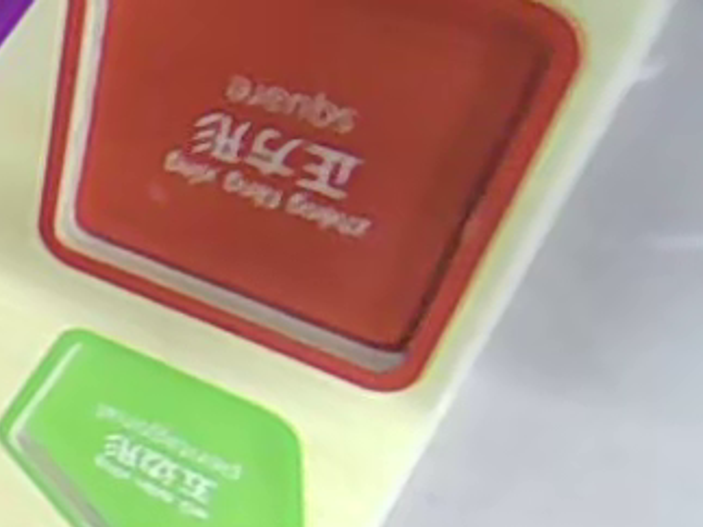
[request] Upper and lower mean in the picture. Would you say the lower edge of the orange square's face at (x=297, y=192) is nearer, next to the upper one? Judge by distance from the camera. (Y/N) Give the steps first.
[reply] Normal (right, down, forward): [-0.47, 0.54, -0.70]
Result: N
